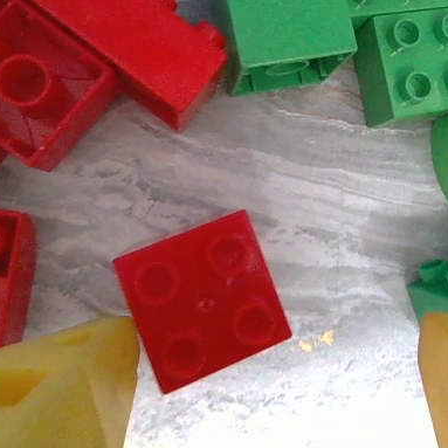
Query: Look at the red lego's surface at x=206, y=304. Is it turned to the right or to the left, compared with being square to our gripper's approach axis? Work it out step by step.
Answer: Normal (right, down, forward): x=0.15, y=-0.04, z=-0.99
Fingers: x=0.10, y=-0.54, z=0.84
Result: Right
